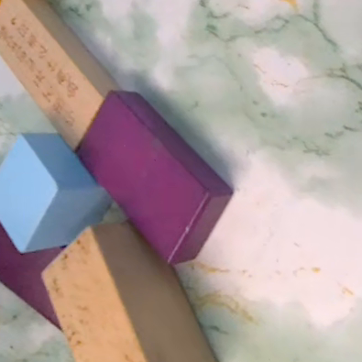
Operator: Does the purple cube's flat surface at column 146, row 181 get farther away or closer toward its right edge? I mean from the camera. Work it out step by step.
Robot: Normal (right, down, forward): (-0.62, 0.02, -0.78)
Result: Closer.
